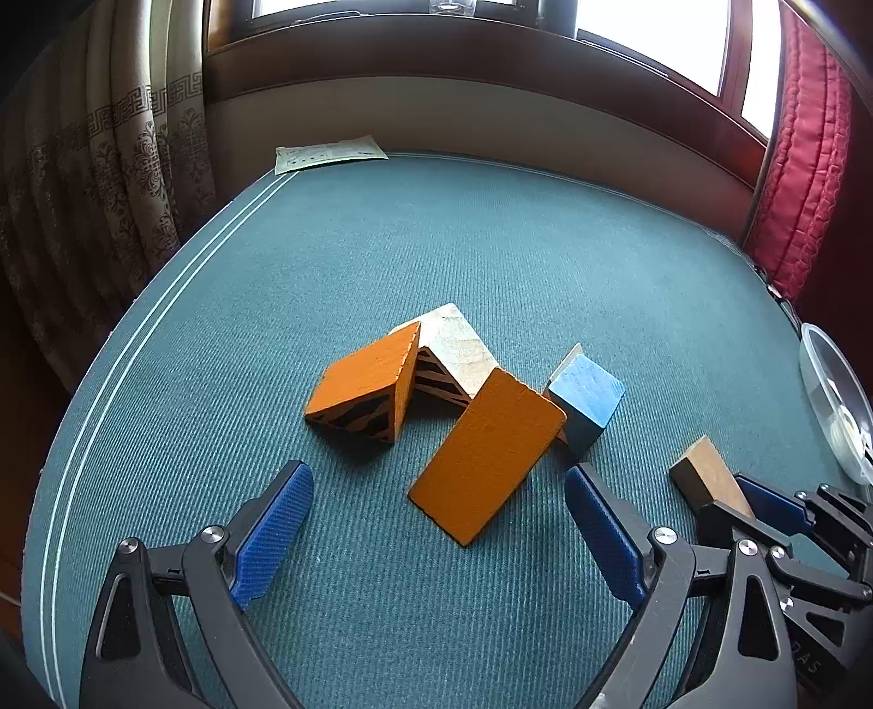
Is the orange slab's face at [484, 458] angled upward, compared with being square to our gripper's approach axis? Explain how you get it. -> Normal (right, down, forward): [-0.42, -0.12, -0.90]
Fingers: [-0.01, -0.22, 0.98]
Result: Yes
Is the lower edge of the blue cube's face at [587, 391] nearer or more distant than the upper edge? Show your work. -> Normal (right, down, forward): [0.07, -0.69, -0.72]
Result: Nearer
